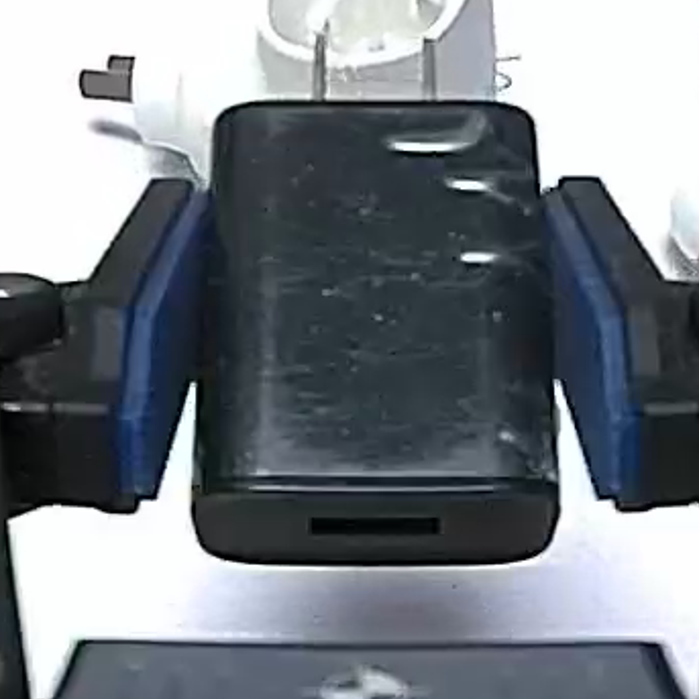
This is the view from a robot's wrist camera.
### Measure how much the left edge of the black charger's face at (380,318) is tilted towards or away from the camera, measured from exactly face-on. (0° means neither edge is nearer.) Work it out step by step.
Normal (right, down, forward): (-0.05, -0.42, -0.91)
Result: away by 2°

